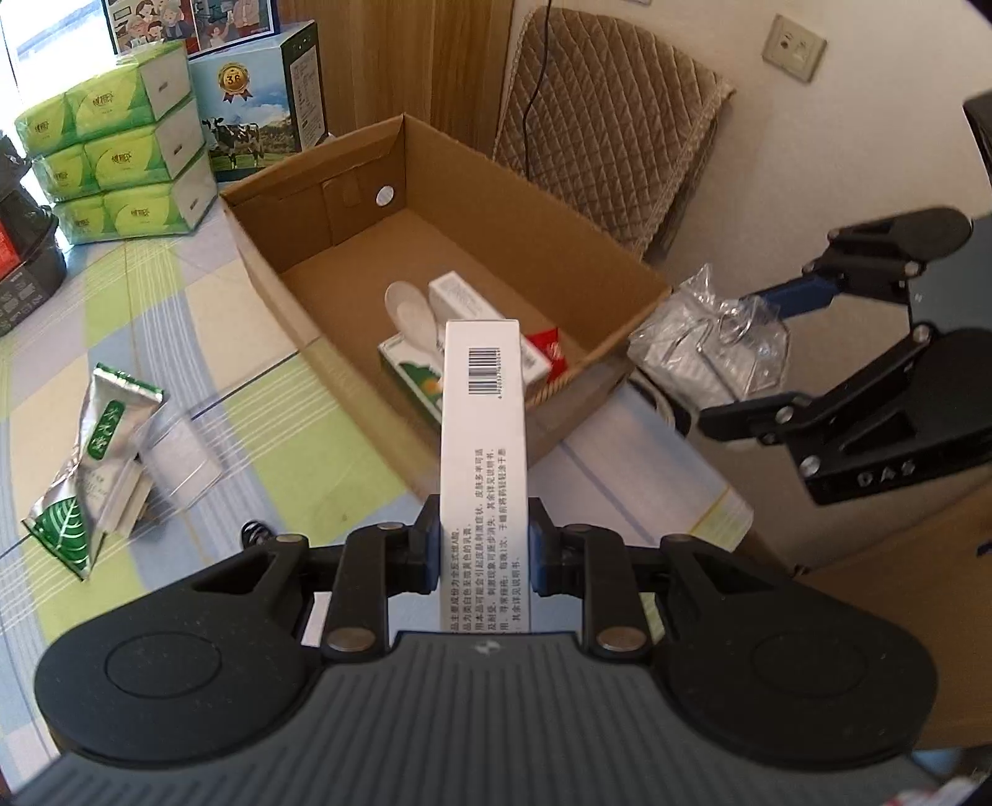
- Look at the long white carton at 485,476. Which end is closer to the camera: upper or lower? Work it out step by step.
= Ends: lower 484,632; upper 486,319
Axis, upper to lower (right, down, forward): (0.00, 0.92, -0.39)
Result: lower
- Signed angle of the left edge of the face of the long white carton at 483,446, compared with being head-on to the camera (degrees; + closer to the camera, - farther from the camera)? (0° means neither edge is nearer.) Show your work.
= Normal (right, down, forward): (0.04, -0.40, -0.91)
Result: 1
